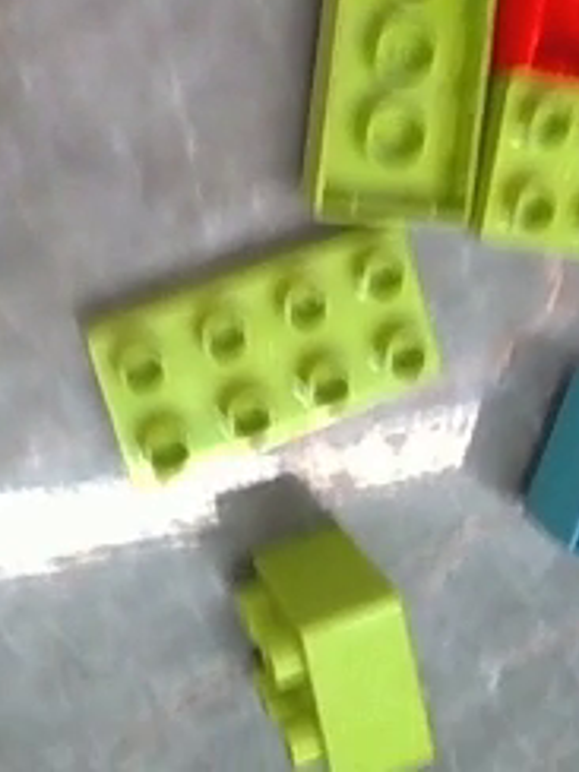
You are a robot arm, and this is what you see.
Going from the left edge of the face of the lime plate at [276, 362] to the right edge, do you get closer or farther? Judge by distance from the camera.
farther

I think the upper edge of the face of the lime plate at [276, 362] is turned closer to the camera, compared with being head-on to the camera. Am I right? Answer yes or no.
yes

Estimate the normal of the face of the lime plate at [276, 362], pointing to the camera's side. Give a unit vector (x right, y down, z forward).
x=0.28, y=0.26, z=-0.92

